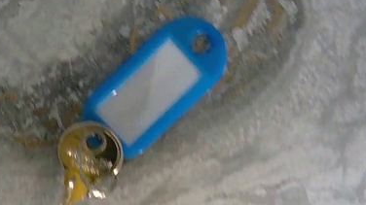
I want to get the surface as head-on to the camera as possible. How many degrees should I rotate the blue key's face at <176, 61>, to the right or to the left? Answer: turn it 12 degrees left
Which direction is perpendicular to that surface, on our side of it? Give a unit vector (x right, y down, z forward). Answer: (0.23, 0.06, -0.97)
